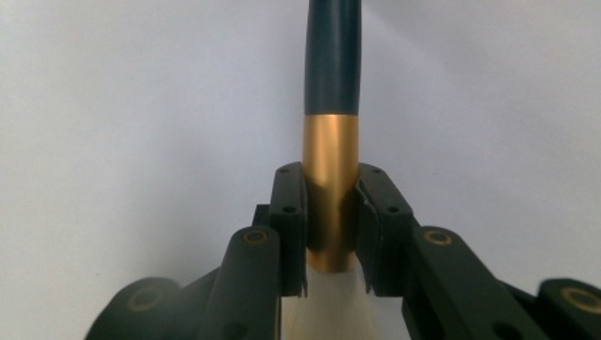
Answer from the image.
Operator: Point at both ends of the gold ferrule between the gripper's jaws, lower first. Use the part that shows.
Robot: (333, 271) and (329, 114)
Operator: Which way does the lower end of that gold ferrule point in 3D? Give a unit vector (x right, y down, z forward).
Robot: (0.05, 0.95, 0.31)
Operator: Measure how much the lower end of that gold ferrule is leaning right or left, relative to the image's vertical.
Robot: right by 1 degree
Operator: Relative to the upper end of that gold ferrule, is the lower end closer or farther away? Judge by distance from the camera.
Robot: farther away
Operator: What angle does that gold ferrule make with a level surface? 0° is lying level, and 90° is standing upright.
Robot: 26 degrees
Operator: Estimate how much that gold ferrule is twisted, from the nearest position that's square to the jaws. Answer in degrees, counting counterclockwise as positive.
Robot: 3
